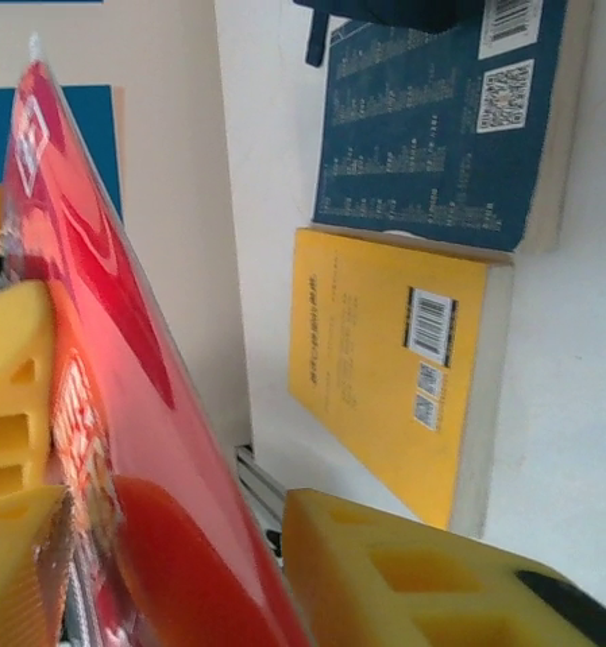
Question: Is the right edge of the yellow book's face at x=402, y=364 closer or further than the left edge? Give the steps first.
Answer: Normal (right, down, forward): (-0.91, 0.06, -0.41)
Result: closer

